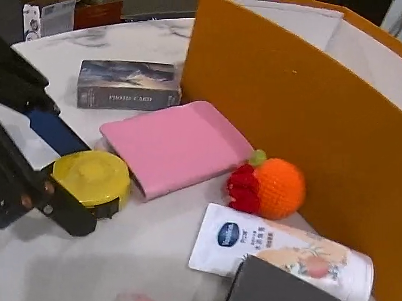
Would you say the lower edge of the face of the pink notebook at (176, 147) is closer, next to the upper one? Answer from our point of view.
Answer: yes
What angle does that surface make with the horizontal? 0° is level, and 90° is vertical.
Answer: 8 degrees
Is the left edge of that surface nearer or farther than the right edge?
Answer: nearer
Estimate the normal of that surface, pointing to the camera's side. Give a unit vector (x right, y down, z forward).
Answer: (0.28, -0.69, -0.67)
